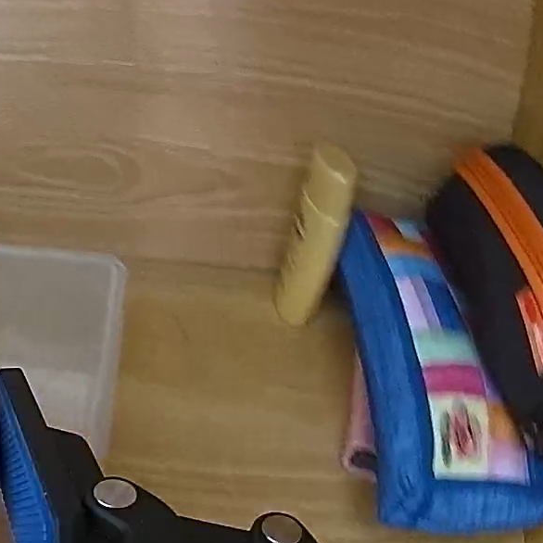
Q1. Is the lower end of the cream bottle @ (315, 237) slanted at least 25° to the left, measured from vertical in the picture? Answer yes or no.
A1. no

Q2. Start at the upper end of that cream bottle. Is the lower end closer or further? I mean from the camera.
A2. further

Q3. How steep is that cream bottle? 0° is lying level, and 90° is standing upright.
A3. 88°

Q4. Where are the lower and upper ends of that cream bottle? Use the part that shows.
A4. (288, 326) and (335, 146)

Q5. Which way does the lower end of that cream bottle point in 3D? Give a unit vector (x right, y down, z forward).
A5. [-0.22, 0.80, 0.56]

